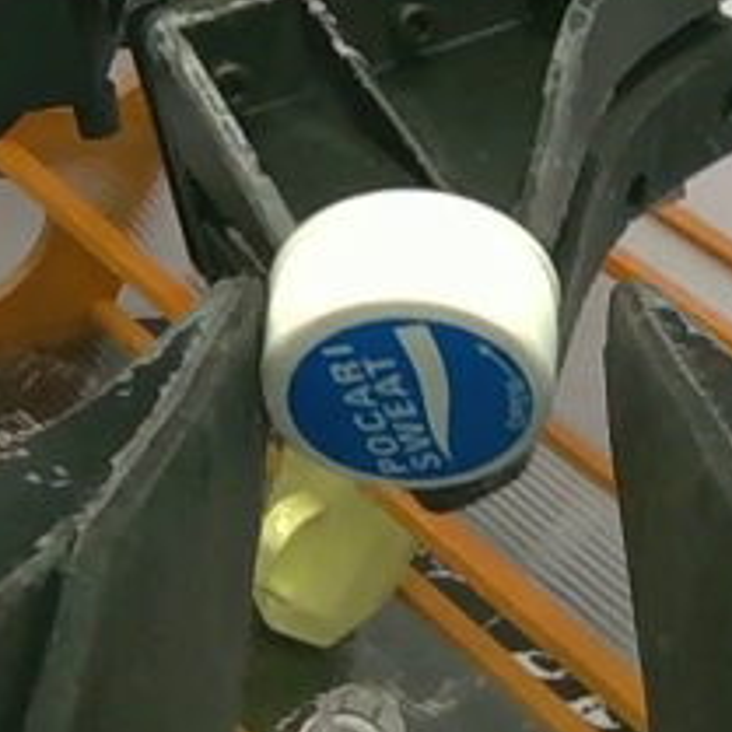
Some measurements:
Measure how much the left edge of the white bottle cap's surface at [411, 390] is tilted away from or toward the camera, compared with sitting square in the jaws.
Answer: 2° away from the camera.
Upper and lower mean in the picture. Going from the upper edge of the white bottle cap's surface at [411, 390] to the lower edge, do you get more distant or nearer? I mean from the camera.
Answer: More distant.
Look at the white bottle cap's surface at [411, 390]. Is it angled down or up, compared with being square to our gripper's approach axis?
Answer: Up.
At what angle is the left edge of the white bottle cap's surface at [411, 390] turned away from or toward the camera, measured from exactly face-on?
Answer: 4° away from the camera.
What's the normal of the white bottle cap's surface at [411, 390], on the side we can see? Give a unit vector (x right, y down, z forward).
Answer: (-0.08, 0.64, -0.76)
